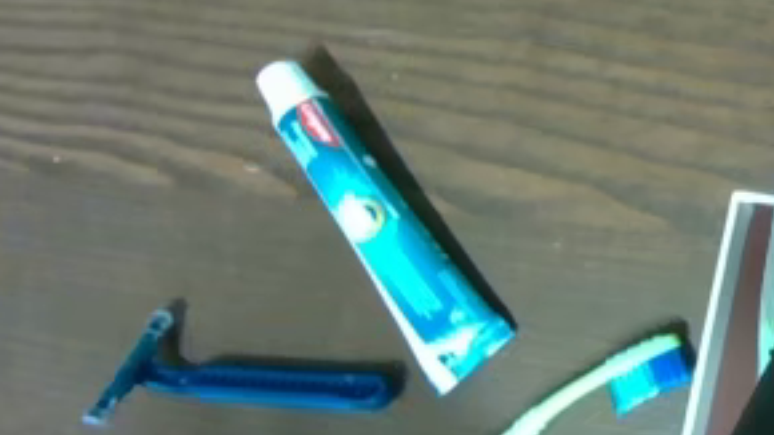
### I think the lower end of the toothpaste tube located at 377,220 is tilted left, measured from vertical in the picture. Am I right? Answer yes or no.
No

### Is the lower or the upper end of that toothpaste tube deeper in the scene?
The upper end

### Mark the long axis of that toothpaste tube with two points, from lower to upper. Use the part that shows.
479,368 and 270,64

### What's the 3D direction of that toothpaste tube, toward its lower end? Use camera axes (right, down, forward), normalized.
x=0.50, y=0.78, z=-0.37

